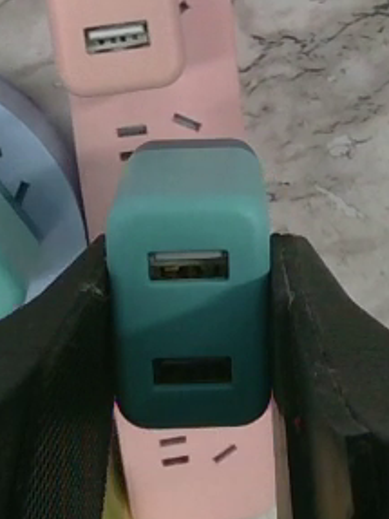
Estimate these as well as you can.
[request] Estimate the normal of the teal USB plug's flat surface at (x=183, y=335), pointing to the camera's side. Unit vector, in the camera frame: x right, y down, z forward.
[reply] [-0.03, 0.34, -0.94]
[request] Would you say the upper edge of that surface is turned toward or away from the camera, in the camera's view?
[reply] Toward the camera
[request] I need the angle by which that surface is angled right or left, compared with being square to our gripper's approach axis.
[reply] 0°
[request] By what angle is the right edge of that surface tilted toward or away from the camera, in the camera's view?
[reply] Toward the camera by 3°
